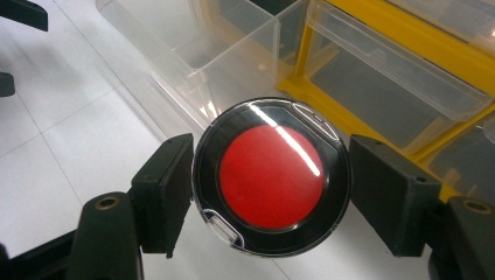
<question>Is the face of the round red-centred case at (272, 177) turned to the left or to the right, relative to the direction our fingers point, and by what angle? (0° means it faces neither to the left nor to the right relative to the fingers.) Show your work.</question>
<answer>Normal (right, down, forward): [-0.04, -0.20, -0.98]
Fingers: [-0.01, -0.31, 0.95]
Result: 3 degrees to the left</answer>
